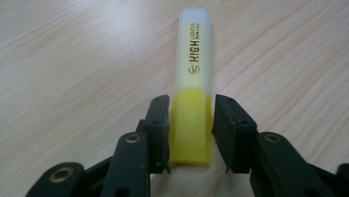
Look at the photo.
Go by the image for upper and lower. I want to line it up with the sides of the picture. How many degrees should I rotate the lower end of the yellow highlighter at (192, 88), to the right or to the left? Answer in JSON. {"turn": "right", "degrees": 1}
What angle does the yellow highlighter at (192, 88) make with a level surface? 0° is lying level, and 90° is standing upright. 0 deg
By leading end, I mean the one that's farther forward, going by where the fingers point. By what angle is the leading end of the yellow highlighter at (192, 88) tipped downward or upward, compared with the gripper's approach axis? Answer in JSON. {"direction": "up", "degrees": 45}
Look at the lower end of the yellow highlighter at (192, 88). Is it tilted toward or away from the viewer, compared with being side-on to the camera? toward
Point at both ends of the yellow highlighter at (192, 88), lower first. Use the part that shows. (190, 164) and (194, 8)
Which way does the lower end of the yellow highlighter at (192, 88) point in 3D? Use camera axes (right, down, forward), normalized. [-0.07, 0.89, -0.45]
